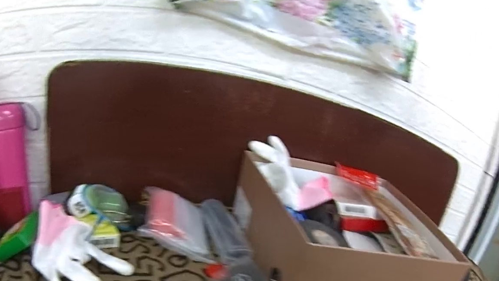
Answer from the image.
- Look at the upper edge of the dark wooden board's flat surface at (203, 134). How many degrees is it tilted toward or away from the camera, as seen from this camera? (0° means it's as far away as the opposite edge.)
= 11° toward the camera.
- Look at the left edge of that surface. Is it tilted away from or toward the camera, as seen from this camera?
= Toward the camera.
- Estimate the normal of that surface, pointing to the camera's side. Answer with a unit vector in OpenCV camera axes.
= [0.27, 0.21, -0.94]
